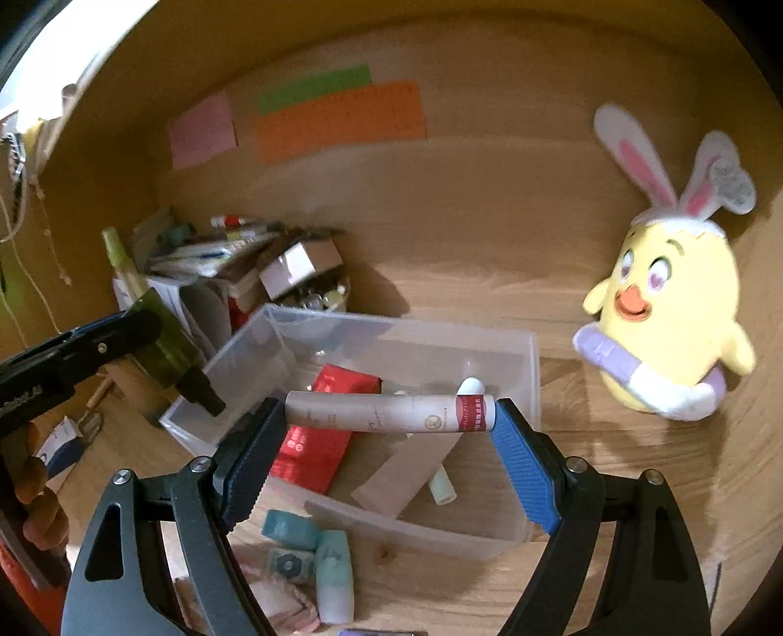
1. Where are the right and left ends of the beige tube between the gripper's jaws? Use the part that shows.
(494, 412) and (285, 408)
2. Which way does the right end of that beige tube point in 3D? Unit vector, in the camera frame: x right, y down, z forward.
[1.00, 0.01, -0.03]
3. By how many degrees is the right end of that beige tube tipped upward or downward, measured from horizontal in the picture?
1 deg down
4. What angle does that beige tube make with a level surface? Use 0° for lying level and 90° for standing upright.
7 deg
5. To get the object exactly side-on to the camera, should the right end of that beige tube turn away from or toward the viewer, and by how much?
Turn it 2 deg away from the viewer
